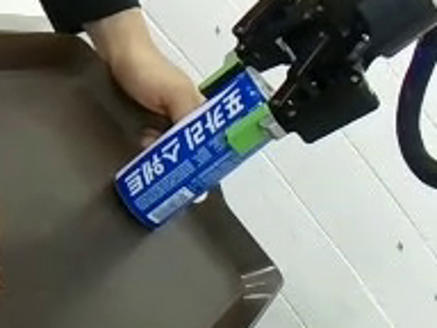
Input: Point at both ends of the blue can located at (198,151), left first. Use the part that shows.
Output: (126,208) and (271,94)
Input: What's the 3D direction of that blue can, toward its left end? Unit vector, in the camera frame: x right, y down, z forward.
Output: x=-0.75, y=0.57, z=0.33
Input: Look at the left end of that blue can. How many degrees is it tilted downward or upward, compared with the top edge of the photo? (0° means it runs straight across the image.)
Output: Down by 38 degrees.
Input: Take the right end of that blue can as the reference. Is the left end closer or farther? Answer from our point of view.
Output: Farther.
